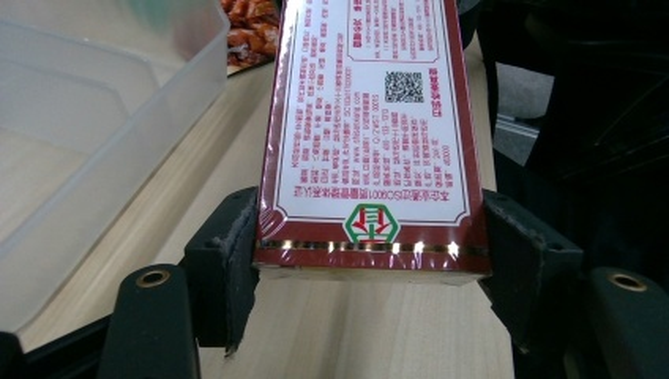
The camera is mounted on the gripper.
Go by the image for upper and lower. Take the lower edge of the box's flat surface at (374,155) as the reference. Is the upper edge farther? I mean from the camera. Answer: yes
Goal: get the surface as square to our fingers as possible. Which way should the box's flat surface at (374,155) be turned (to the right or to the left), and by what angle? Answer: 0 degrees
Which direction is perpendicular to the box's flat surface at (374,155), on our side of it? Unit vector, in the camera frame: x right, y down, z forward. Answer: x=-0.01, y=-0.39, z=-0.92
